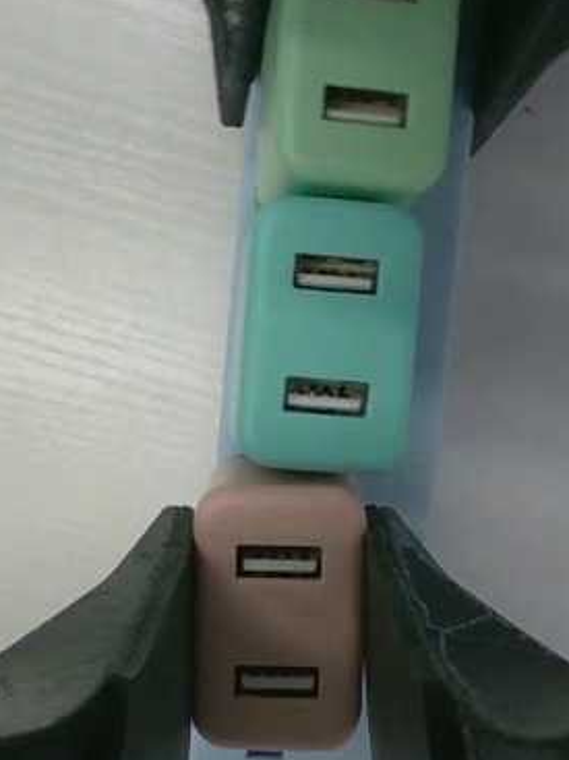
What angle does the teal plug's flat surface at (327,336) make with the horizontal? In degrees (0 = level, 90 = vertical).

11°

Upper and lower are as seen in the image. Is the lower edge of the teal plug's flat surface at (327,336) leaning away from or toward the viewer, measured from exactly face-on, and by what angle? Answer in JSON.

{"direction": "toward", "degrees": 3}

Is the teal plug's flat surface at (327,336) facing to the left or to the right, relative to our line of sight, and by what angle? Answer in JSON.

{"direction": "right", "degrees": 7}

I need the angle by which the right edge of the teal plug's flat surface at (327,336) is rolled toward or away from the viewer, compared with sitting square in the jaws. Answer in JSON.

{"direction": "away", "degrees": 4}

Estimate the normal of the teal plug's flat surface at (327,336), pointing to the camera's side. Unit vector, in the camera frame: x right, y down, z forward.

x=0.07, y=-0.01, z=-1.00

